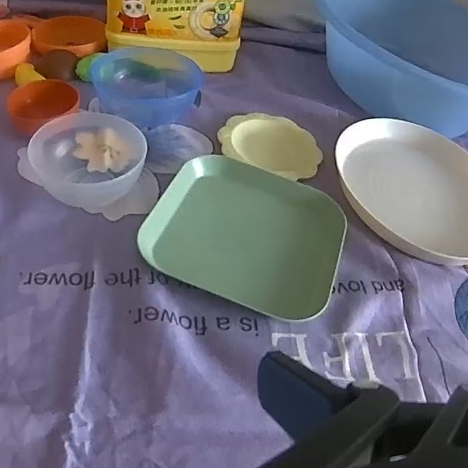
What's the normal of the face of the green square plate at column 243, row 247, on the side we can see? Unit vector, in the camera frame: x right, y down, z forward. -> x=0.17, y=-0.68, z=-0.72
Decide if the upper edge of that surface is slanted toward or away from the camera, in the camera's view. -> Away.
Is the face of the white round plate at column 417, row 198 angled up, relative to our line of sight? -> Yep.
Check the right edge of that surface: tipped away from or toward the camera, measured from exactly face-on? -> Away.
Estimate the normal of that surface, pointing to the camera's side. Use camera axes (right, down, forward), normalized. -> x=0.17, y=-0.66, z=-0.73
